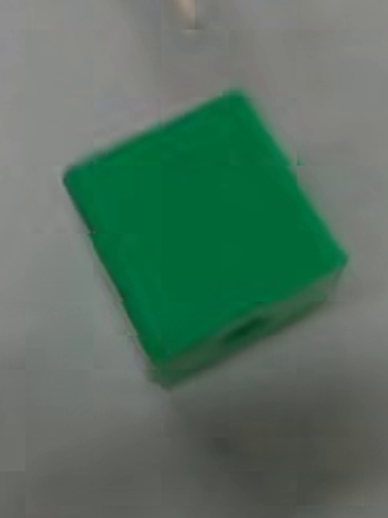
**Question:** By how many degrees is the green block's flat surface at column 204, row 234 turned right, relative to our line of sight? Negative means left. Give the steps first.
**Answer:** Normal (right, down, forward): x=0.00, y=-0.31, z=-0.95
Result: 1

